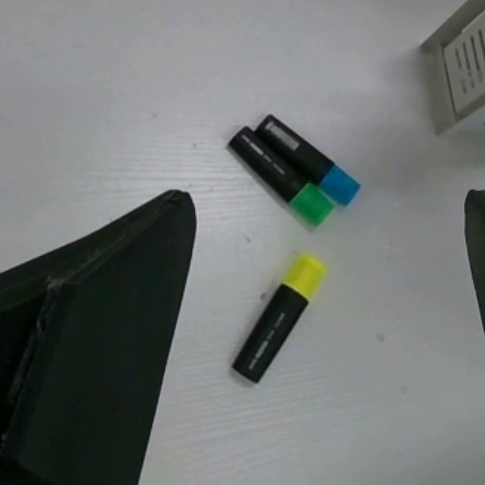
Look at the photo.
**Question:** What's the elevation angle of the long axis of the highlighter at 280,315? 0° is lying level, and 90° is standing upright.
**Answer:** 1 degree.

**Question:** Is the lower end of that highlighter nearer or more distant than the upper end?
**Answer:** Nearer.

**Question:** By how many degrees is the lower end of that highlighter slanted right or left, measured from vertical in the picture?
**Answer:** Left by 32 degrees.

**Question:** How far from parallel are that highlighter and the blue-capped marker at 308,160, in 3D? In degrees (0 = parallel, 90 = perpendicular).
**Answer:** 87 degrees.

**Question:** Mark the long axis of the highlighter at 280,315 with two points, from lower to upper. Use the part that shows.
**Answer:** 243,376 and 315,258

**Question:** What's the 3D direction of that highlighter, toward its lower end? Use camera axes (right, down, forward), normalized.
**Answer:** (-0.55, 0.79, -0.29)

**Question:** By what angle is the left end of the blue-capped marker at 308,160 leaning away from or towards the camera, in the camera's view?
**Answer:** Towards the camera by 3 degrees.

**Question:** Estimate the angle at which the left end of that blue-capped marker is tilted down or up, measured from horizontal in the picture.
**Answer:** Up by 40 degrees.

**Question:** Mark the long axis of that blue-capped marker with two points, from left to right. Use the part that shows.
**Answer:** 262,122 and 353,198

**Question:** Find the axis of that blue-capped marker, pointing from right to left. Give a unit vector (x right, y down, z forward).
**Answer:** (-0.78, -0.63, -0.05)

